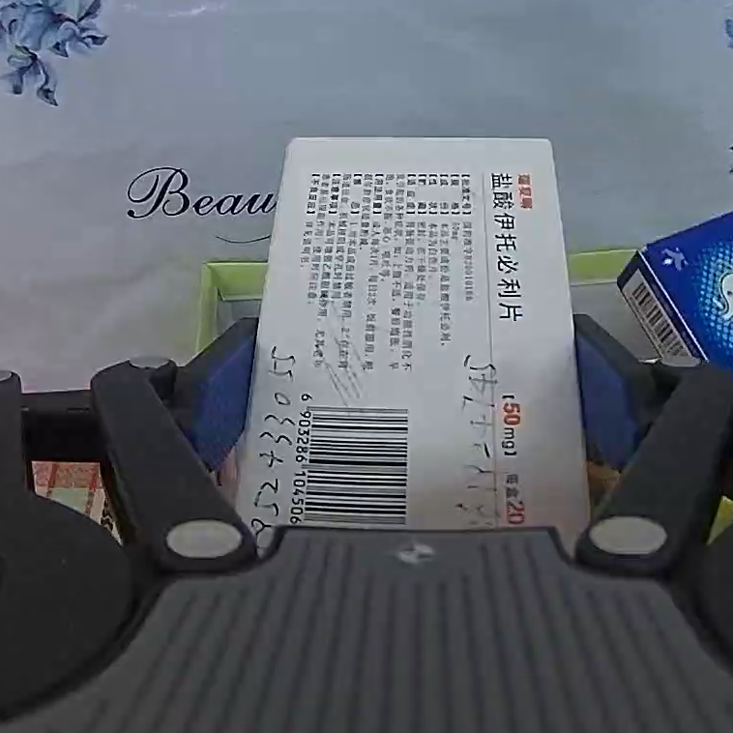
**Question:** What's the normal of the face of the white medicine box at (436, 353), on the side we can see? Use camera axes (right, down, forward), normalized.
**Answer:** [-0.10, -0.31, -0.94]

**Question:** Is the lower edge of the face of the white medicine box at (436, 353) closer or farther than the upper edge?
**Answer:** closer

